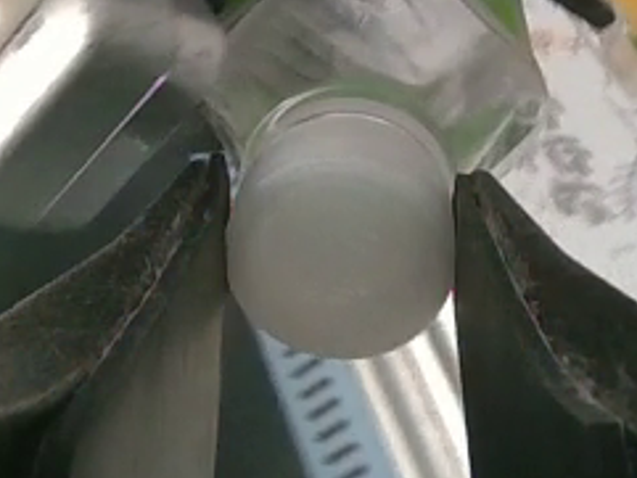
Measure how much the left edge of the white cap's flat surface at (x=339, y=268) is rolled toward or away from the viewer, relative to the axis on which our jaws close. 2° toward the viewer
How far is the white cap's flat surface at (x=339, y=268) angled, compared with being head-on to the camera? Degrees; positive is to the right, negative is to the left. 1
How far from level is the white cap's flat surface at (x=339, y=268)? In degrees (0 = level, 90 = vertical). 48°
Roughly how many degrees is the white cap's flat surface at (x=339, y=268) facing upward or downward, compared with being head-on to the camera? 26° downward
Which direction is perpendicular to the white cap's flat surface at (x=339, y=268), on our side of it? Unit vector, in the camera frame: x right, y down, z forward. x=0.00, y=0.42, z=-0.91
